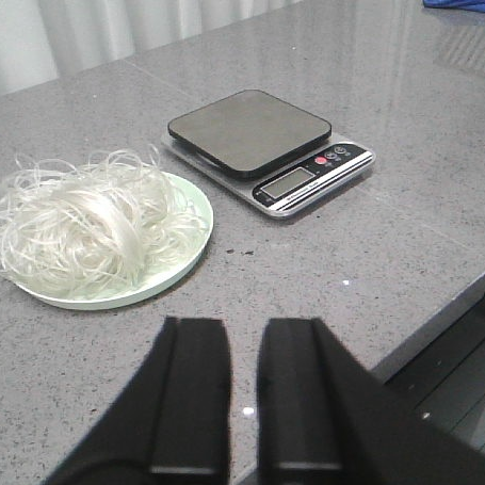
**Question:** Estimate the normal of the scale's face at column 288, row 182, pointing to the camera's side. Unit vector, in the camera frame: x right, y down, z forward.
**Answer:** (0.02, -0.70, -0.72)

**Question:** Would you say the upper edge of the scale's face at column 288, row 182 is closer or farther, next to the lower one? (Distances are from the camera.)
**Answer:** Farther.

